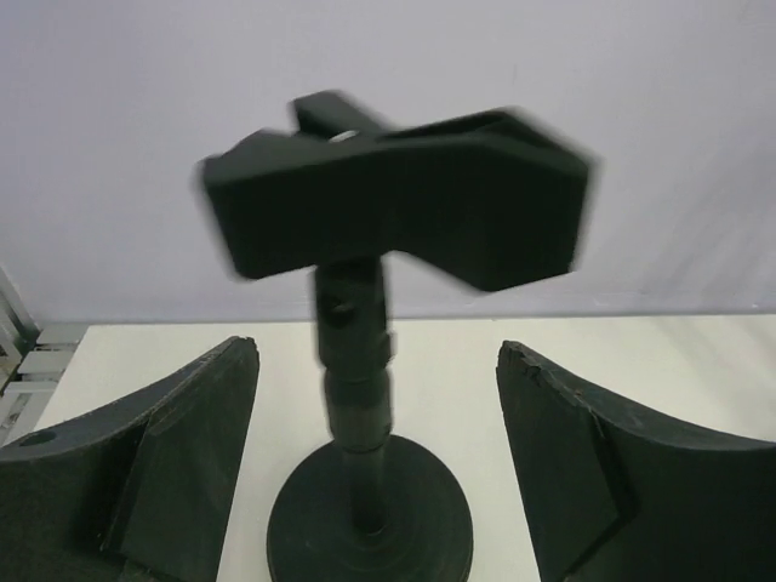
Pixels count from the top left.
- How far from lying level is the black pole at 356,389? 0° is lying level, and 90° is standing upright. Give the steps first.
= Ends: lower 369,533; upper 346,258
Axis, upper to lower (right, down, forward): (0.01, 0.76, 0.65)
Up: (0.06, -0.76, -0.64)
Result: 86°.
